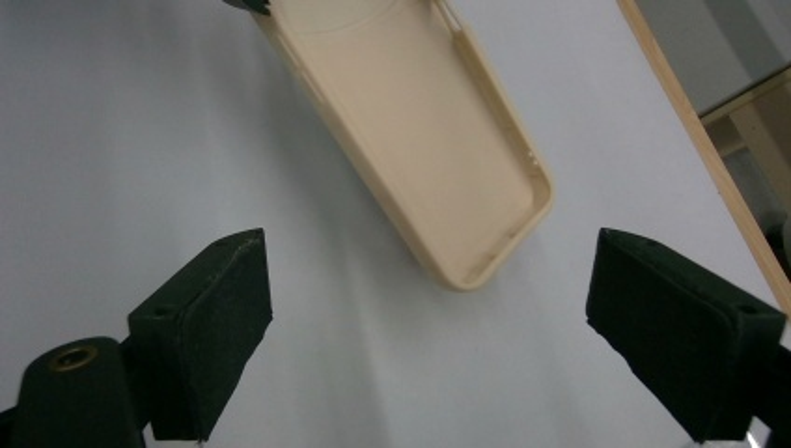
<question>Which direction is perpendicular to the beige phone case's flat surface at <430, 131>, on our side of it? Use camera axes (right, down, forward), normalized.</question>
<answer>(0.45, -0.13, -0.89)</answer>
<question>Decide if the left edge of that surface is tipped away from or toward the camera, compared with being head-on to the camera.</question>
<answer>Toward the camera.</answer>
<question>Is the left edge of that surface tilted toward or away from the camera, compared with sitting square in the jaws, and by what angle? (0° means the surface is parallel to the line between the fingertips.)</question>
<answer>Toward the camera by 26 deg.</answer>
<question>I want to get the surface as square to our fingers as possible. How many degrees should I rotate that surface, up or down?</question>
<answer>Turn it down by 26 deg.</answer>
